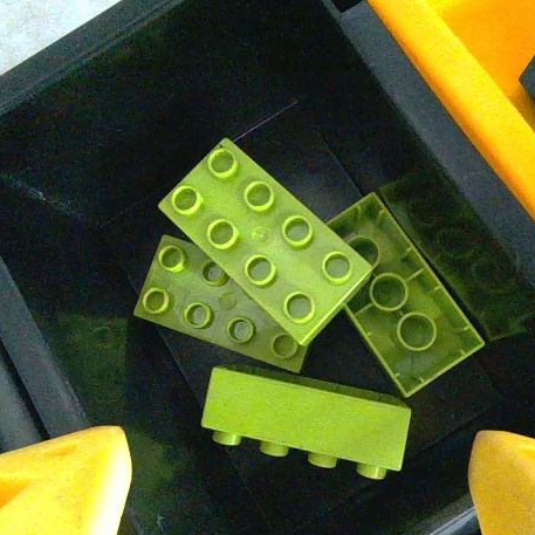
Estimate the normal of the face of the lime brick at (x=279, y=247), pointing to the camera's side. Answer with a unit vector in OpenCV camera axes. (-0.13, -0.19, -0.97)
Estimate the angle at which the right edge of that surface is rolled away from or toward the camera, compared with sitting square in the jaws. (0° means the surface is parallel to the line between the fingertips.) 4 deg toward the camera
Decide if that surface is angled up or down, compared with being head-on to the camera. Up
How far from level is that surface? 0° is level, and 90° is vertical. 2 deg
